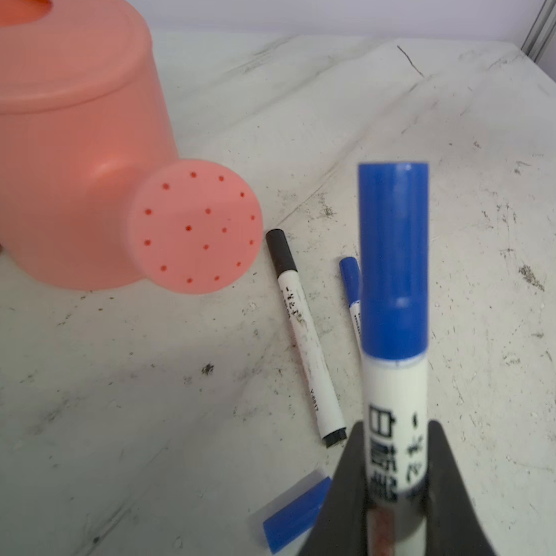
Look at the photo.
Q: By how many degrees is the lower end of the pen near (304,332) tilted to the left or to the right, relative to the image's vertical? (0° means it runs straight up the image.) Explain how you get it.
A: Ends: lower (336,443); upper (273,229)
Result: 16 deg to the right.
